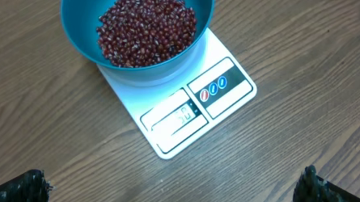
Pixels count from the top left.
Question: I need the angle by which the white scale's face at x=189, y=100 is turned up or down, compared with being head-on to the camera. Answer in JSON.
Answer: {"direction": "up", "degrees": 11}

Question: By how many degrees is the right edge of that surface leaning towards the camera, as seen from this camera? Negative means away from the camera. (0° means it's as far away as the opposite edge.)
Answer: -3

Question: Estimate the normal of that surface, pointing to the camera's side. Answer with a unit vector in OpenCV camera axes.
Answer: [0.02, -0.19, -0.98]

